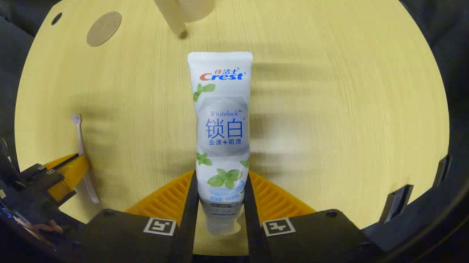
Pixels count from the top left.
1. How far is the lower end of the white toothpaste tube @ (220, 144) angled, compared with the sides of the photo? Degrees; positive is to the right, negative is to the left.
0
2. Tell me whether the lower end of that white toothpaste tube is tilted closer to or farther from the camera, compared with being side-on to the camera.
Farther.
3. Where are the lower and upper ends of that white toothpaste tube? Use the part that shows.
(220, 235) and (221, 51)
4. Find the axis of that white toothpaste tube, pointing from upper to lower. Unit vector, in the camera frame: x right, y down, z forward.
[0.00, 0.99, 0.10]
